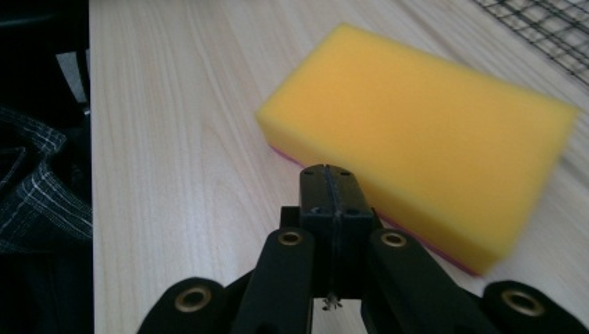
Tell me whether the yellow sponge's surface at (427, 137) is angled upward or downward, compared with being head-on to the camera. Up.
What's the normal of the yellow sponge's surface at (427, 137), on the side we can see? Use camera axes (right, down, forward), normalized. [-0.15, -0.47, -0.87]
